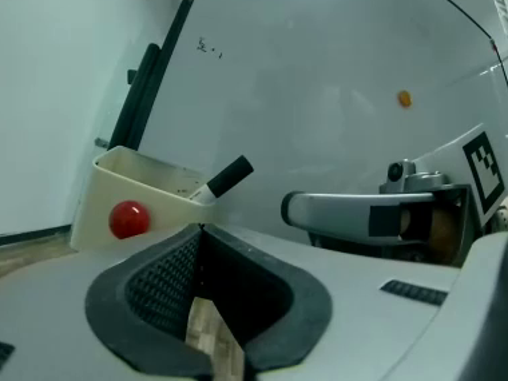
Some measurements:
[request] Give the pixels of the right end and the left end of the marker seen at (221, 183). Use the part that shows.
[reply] (248, 162) and (193, 204)
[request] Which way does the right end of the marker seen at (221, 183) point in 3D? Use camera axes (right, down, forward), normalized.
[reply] [0.76, -0.62, 0.19]
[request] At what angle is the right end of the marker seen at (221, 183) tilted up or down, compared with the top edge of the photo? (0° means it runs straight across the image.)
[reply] 37° up
